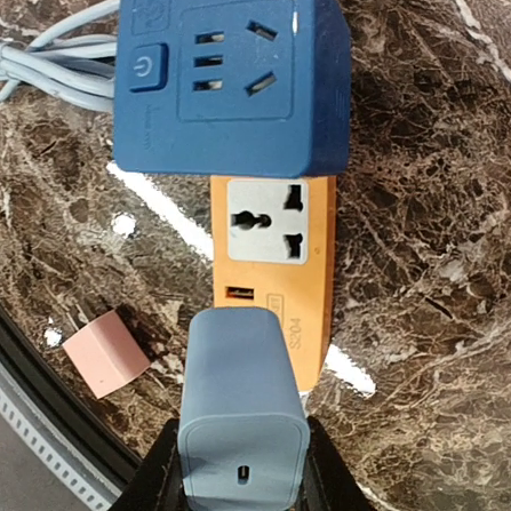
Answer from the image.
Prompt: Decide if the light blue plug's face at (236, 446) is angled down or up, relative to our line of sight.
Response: Down.

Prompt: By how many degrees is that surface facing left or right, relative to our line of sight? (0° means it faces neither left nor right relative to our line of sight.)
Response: Right by 5 degrees.

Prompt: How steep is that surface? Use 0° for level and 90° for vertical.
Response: 24 degrees.

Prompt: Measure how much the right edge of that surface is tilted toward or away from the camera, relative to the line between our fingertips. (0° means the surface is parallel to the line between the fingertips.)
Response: Away by 4 degrees.

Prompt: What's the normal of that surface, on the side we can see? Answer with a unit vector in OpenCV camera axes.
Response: (0.10, 0.33, -0.94)

